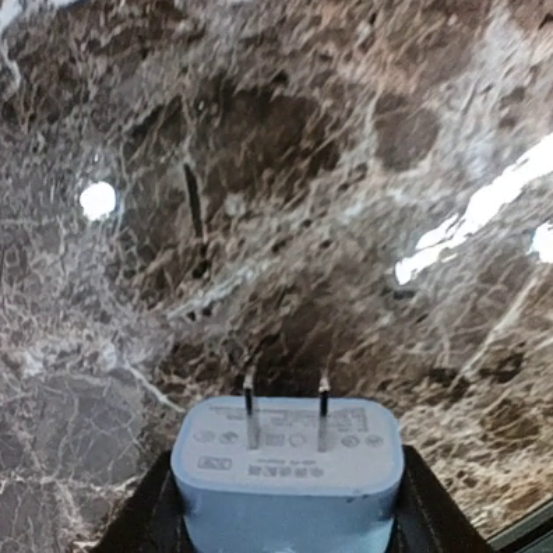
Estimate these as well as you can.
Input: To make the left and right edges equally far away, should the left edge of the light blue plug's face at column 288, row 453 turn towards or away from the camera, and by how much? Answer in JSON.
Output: {"turn": "towards", "degrees": 1}
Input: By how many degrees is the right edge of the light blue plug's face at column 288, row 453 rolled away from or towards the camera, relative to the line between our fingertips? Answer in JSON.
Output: {"direction": "none", "degrees": 0}
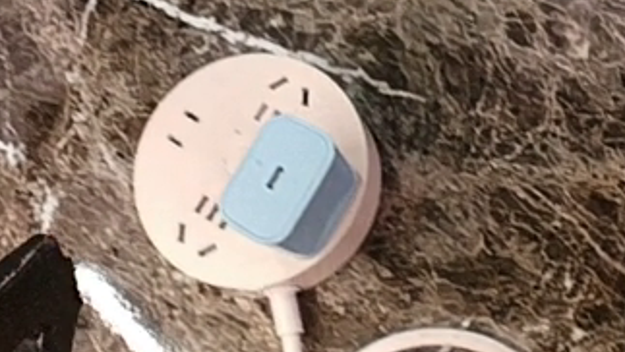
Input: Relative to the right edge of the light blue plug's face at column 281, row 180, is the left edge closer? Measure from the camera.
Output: no
